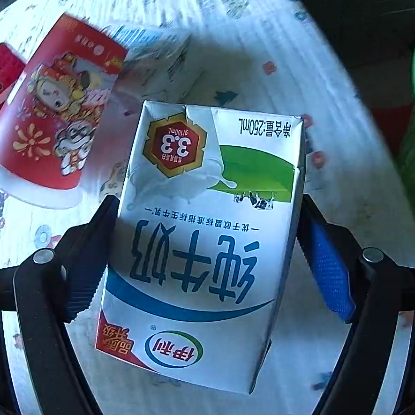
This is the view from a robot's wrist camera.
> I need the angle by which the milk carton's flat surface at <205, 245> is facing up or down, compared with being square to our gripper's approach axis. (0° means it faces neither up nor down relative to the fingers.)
36 deg up
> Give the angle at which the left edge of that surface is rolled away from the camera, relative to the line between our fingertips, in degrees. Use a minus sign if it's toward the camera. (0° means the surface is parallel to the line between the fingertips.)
10
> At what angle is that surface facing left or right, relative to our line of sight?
10 deg left
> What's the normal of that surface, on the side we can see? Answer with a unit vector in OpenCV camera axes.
x=-0.16, y=-0.08, z=-0.98
